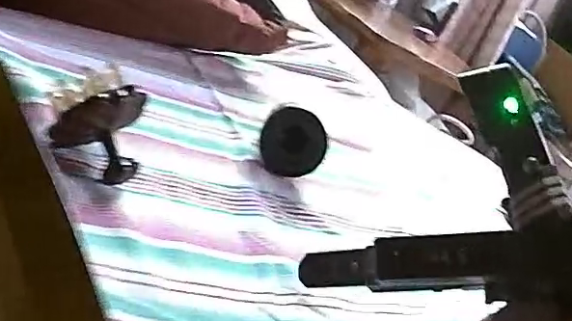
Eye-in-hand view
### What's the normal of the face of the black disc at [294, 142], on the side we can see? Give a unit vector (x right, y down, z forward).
[0.12, 0.22, -0.97]

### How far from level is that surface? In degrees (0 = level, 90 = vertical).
74 degrees.

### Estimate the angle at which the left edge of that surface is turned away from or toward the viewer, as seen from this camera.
8 degrees toward.

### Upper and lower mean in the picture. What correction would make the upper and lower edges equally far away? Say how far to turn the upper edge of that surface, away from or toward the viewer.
Turn it 11 degrees away from the viewer.

